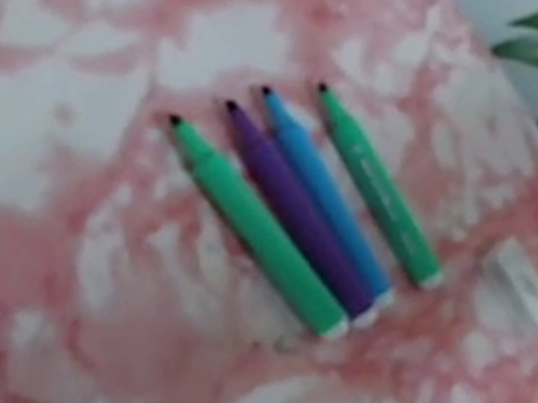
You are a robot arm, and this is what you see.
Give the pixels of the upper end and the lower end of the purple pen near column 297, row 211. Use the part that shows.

column 225, row 103 and column 369, row 319

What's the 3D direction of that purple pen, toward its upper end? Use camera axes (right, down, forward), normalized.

x=-0.55, y=-0.83, z=0.09

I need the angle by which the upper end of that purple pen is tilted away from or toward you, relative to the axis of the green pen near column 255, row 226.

8° away

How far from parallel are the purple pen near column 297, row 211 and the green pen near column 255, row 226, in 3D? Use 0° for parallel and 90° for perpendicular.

9°

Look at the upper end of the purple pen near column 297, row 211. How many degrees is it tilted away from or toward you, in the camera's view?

4° away

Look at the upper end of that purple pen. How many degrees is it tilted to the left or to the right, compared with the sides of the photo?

34° left

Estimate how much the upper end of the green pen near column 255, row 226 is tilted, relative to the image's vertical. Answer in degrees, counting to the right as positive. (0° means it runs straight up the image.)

-38

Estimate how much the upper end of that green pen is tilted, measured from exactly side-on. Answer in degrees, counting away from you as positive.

-4

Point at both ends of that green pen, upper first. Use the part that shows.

column 171, row 117 and column 340, row 335

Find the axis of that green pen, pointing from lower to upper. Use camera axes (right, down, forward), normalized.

x=-0.61, y=-0.79, z=-0.05

